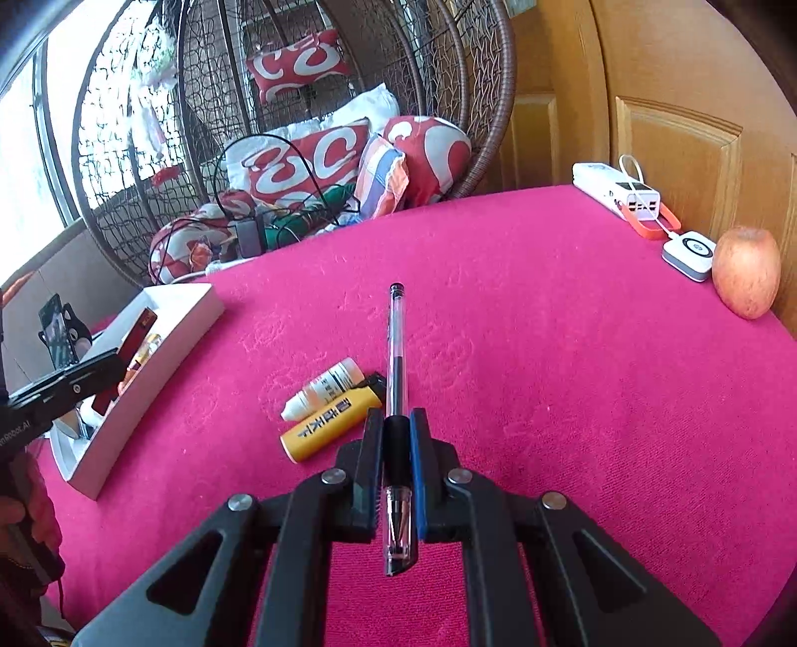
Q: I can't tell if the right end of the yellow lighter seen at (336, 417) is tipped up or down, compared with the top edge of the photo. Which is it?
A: up
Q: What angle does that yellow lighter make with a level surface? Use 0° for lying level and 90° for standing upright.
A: 0 degrees
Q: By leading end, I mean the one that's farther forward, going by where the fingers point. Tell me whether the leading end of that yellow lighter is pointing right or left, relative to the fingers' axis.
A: right
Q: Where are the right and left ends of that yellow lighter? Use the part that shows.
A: (386, 380) and (286, 454)
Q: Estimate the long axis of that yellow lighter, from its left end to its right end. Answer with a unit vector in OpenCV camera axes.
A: [0.77, -0.54, 0.33]
